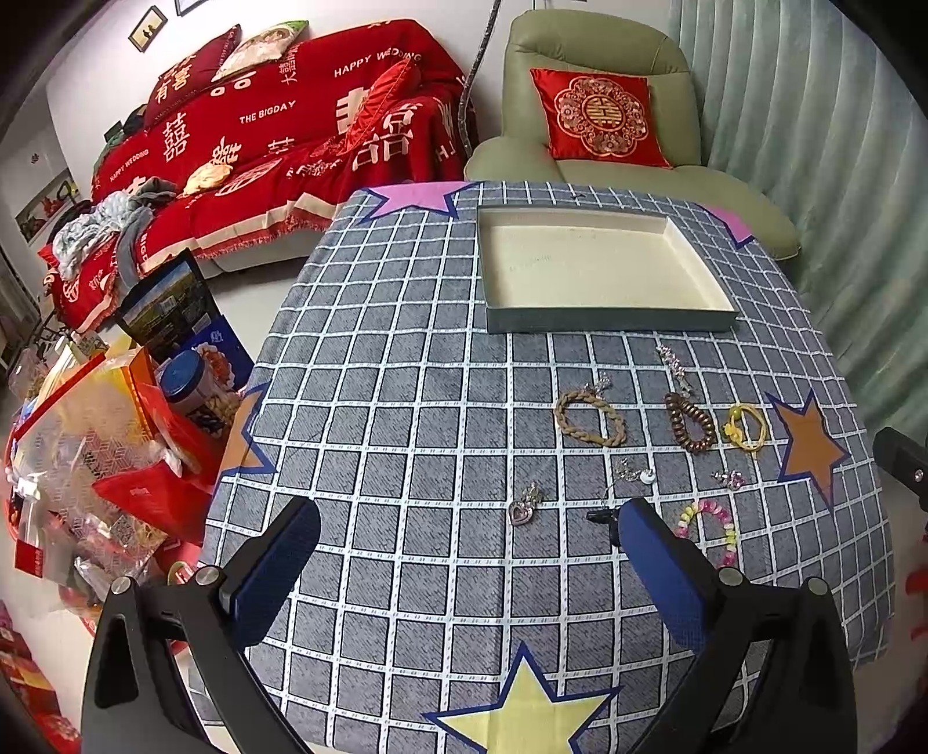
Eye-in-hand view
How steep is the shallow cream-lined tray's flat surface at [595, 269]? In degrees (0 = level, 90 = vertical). 0°
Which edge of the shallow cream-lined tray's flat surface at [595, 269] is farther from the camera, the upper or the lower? upper
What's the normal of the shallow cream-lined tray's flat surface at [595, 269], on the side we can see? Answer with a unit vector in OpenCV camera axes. x=-0.05, y=-0.59, z=-0.81
